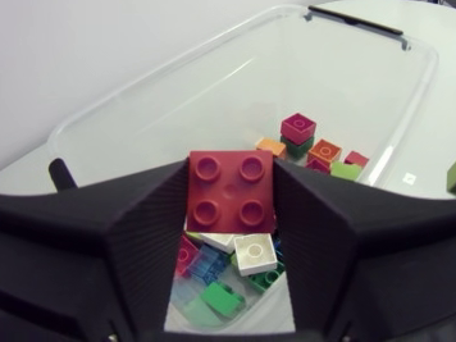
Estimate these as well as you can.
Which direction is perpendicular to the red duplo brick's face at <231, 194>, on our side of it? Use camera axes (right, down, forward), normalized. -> (-0.05, -0.12, -0.99)
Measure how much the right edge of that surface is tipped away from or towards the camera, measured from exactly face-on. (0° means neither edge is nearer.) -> Towards by 2°.
